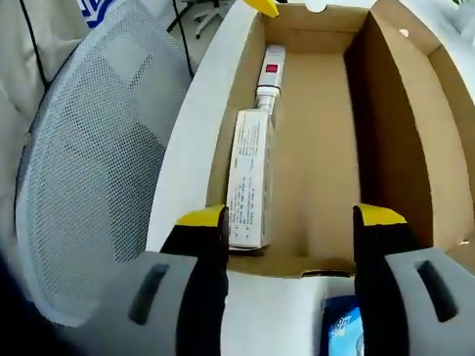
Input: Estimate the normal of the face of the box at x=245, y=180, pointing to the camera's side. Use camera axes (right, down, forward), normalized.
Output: (-0.23, -0.27, -0.94)
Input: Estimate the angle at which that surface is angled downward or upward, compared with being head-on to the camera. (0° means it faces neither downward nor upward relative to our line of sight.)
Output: Up by 15°.
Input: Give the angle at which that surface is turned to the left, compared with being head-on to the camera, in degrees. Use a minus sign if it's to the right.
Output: 12
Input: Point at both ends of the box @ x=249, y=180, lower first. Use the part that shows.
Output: x=251, y=250 and x=251, y=109
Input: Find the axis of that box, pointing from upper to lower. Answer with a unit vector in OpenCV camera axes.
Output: (-0.03, 0.97, -0.23)
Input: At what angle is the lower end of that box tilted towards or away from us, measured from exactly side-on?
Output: Towards by 15°.
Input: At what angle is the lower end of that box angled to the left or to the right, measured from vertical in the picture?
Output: 0°.
